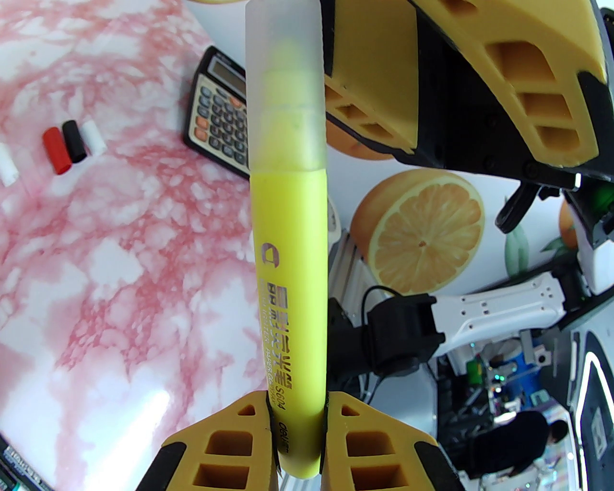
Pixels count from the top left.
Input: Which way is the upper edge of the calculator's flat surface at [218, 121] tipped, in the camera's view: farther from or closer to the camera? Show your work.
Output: Normal (right, down, forward): (0.83, -0.27, -0.48)
Result: Farther.
